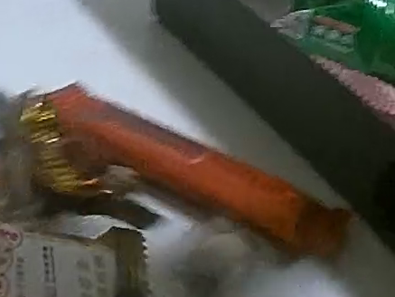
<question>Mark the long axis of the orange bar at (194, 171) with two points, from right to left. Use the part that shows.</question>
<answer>(341, 245) and (46, 99)</answer>
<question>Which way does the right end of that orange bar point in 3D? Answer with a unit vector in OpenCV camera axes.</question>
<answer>x=0.86, y=0.41, z=-0.31</answer>
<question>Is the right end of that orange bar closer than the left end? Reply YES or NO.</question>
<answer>YES</answer>
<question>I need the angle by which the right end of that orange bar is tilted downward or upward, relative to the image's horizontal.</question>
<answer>26° downward</answer>
